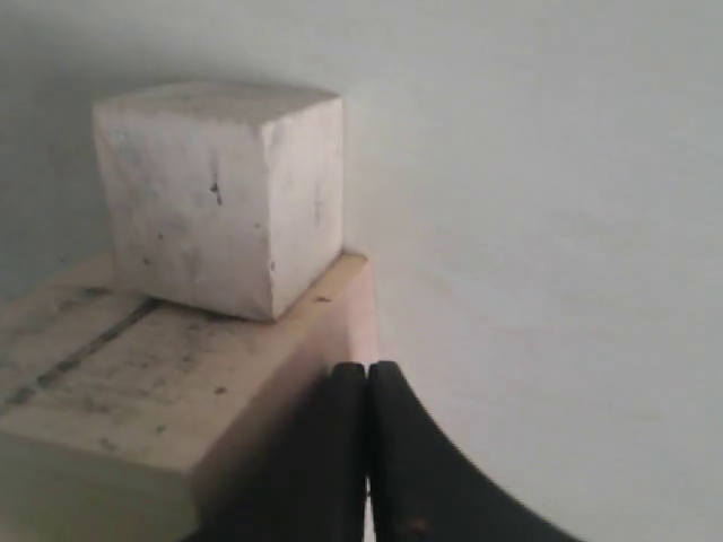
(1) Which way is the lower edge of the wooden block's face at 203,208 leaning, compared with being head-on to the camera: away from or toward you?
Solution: away from me
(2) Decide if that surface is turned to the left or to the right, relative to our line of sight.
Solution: to the left
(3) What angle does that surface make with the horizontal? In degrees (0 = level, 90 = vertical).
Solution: 2°
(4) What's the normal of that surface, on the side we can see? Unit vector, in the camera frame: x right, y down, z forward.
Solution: (-0.31, 0.39, -0.87)
